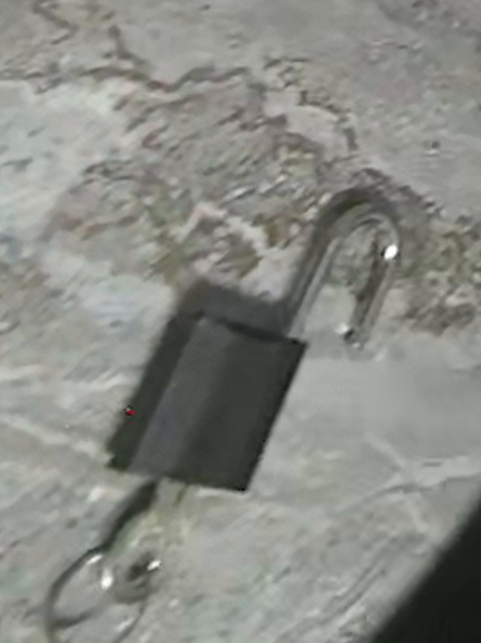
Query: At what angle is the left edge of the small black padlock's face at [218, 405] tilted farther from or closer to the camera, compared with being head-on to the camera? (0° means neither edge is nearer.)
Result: Closer to the camera by 31 degrees
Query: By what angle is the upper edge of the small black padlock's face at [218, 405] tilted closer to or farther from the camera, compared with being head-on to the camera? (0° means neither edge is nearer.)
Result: Closer to the camera by 7 degrees
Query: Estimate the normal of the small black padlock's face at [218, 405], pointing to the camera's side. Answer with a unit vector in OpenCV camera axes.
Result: (0.51, 0.08, -0.85)
